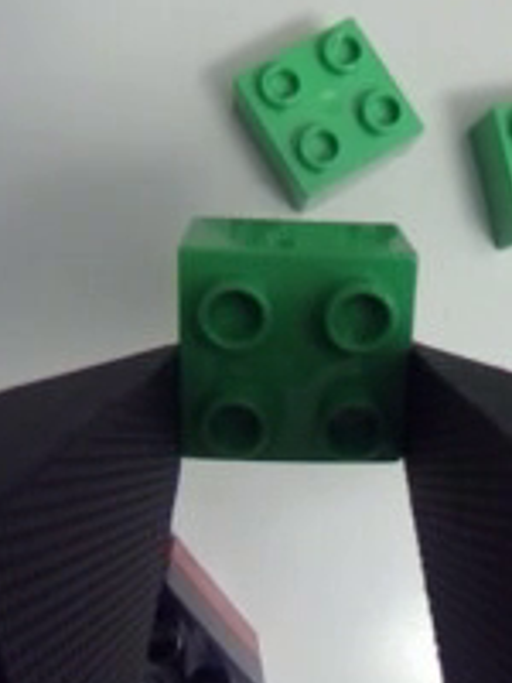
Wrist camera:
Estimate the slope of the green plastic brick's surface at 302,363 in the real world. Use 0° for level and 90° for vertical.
23°.
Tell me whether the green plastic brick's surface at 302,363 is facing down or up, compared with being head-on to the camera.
Down.
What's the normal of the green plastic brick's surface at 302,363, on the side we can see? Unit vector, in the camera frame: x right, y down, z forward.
[-0.05, 0.37, -0.93]
